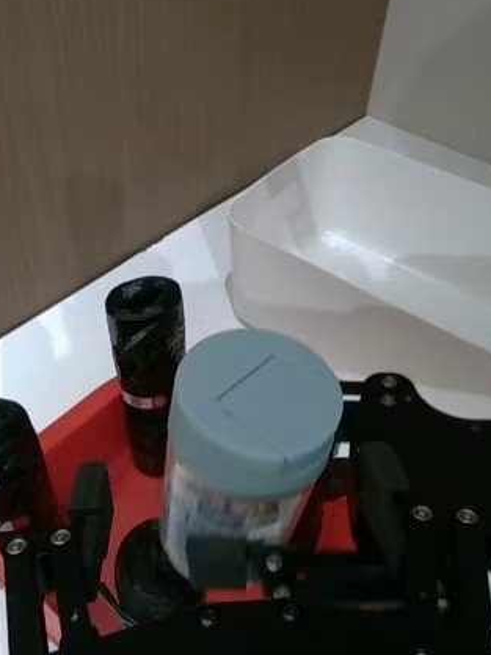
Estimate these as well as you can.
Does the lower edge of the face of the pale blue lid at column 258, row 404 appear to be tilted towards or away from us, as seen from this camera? Towards us
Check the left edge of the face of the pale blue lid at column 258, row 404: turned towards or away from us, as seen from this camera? Towards us
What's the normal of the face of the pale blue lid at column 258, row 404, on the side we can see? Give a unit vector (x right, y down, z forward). [0.10, -0.71, -0.70]
